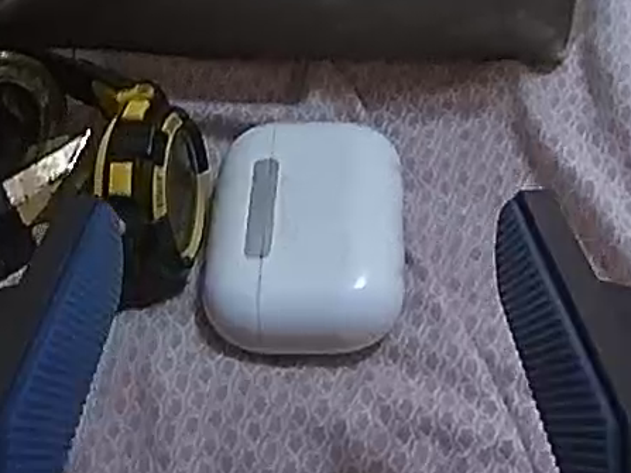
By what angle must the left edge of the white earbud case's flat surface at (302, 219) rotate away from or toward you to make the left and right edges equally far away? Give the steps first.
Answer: Normal (right, down, forward): x=-0.06, y=-0.49, z=-0.87
Result: Turn it 5° toward me.
